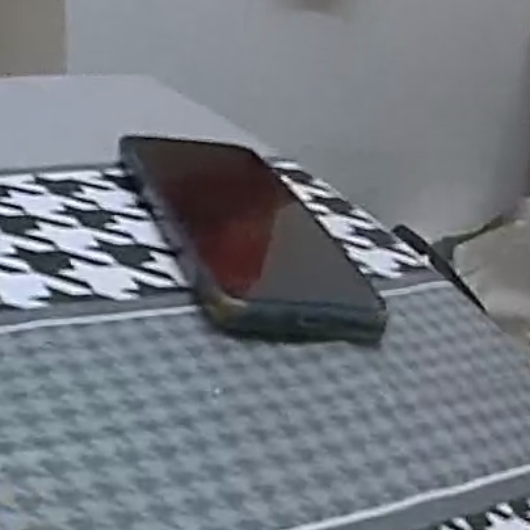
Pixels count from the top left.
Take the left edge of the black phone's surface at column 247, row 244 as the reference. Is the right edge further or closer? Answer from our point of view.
Further
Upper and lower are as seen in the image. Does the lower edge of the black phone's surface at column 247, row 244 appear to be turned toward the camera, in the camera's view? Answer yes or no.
Yes
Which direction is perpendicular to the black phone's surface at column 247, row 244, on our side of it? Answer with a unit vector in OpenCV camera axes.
[0.22, -0.88, -0.43]
